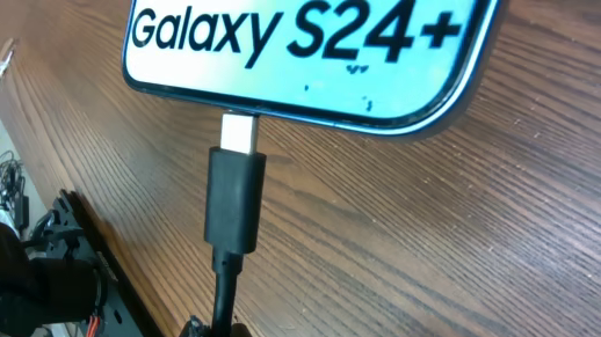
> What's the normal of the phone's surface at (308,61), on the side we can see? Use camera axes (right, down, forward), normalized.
(-0.41, -0.11, -0.90)
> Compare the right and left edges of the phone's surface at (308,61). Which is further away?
left
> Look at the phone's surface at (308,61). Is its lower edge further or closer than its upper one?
closer
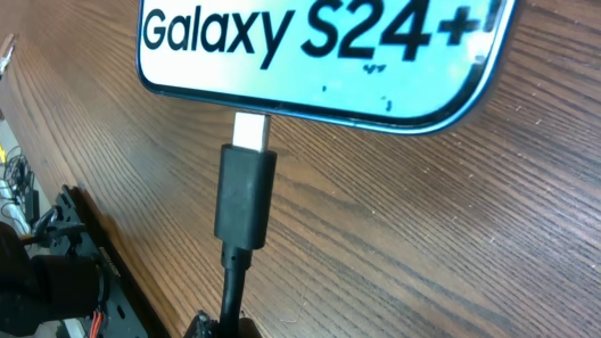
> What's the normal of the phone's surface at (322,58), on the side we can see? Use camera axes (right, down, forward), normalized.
(-0.47, 0.02, -0.88)
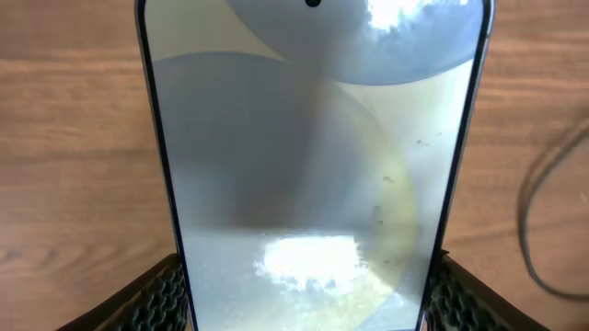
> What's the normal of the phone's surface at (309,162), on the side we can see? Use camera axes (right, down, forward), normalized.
(-0.02, 0.34, -0.94)
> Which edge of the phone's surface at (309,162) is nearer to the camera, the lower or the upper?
upper
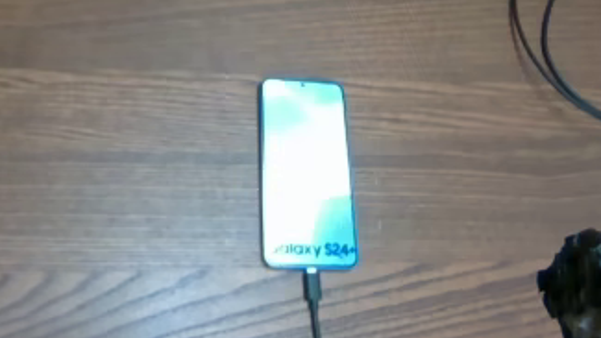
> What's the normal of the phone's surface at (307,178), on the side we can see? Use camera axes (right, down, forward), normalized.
(0.28, -0.29, -0.92)
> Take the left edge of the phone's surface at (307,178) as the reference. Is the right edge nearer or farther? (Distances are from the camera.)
farther
